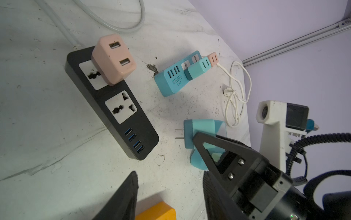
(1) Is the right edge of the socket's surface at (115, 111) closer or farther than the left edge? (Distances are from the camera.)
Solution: Farther
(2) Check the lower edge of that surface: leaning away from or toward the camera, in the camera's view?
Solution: Toward the camera
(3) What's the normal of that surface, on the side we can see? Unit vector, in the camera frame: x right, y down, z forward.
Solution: x=0.69, y=-0.15, z=-0.71
